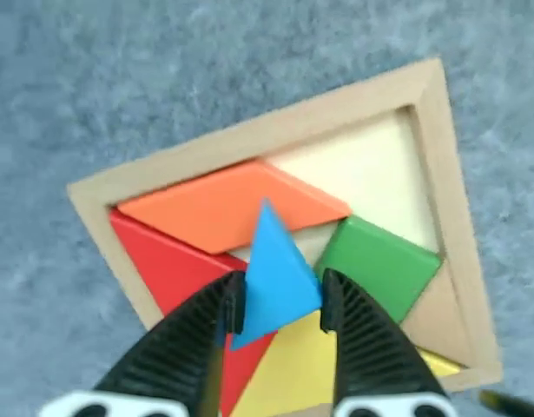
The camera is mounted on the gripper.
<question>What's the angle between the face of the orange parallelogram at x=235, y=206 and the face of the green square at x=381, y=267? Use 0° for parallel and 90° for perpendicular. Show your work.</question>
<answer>Normal (right, down, forward): (-0.11, 0.39, -0.91)
Other normal: (-0.10, 0.38, -0.92)
Result: 1°</answer>
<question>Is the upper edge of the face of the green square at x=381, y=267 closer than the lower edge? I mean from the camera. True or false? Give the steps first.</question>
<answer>Normal (right, down, forward): (-0.10, 0.38, -0.92)
Result: True</answer>
